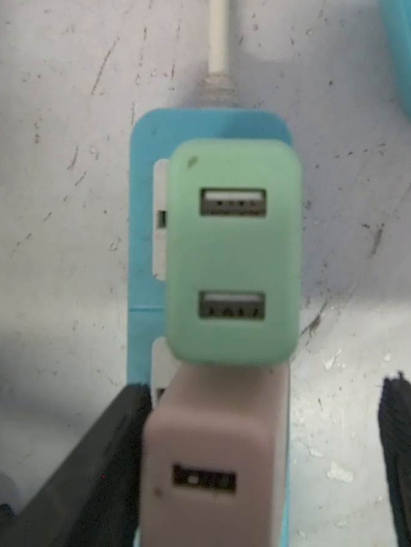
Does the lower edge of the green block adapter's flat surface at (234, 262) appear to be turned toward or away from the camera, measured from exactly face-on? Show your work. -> Normal (right, down, forward): x=-0.17, y=0.24, z=-0.96
Result: Away
